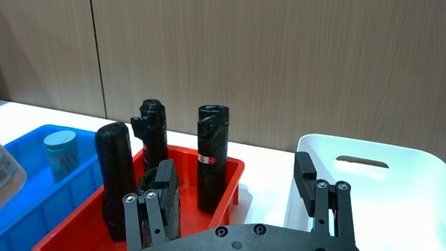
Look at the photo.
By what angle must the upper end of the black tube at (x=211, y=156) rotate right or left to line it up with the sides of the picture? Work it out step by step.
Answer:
Ends: upper (x=213, y=105); lower (x=209, y=212)
Result: turn it 2 degrees left
